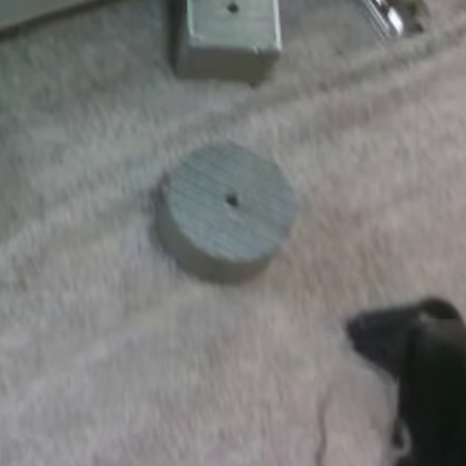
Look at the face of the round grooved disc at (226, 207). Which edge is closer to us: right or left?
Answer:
left
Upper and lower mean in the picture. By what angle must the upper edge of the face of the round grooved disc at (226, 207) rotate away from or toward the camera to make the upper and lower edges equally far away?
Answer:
turn it 23° toward the camera
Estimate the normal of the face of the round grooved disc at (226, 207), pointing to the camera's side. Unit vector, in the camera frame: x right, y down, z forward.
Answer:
x=0.21, y=-0.36, z=-0.91
